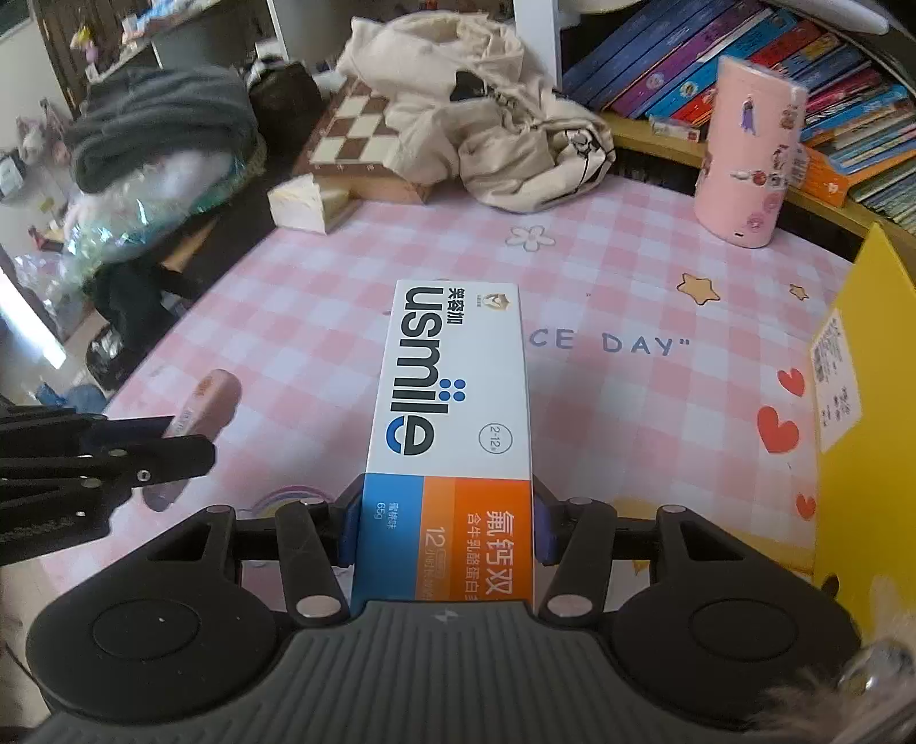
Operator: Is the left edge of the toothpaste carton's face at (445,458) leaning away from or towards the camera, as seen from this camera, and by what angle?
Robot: away by 1 degree
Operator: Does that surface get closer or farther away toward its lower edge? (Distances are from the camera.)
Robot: closer
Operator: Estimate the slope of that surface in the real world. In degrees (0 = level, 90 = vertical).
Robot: 6 degrees
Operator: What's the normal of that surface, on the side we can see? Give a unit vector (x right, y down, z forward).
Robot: (0.00, -0.58, -0.82)
